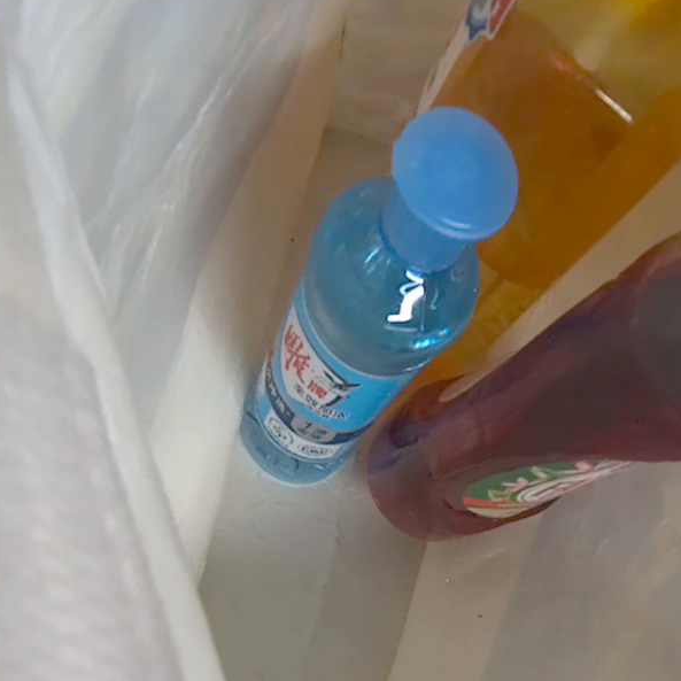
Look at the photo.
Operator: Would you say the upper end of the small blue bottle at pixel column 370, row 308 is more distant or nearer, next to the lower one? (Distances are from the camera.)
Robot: nearer
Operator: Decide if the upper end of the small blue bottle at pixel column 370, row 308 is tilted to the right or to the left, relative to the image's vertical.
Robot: to the right
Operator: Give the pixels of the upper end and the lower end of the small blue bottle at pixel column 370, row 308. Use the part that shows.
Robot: column 484, row 120 and column 269, row 473
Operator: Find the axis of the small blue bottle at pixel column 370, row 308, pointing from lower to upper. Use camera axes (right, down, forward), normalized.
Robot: [0.34, -0.53, -0.78]
